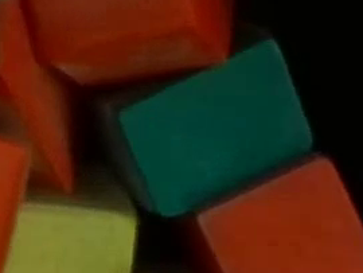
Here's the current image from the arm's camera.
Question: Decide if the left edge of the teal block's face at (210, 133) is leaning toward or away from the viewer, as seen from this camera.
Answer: Toward.

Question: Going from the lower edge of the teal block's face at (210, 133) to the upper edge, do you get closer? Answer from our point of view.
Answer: Yes.

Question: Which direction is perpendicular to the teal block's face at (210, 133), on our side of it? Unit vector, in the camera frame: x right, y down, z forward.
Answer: [0.26, 0.16, -0.95]

